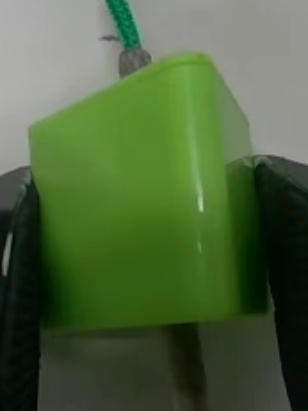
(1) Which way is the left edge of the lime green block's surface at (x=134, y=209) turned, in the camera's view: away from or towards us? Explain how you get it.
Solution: Normal (right, down, forward): [-0.60, -0.11, -0.80]
Result: Away from us.
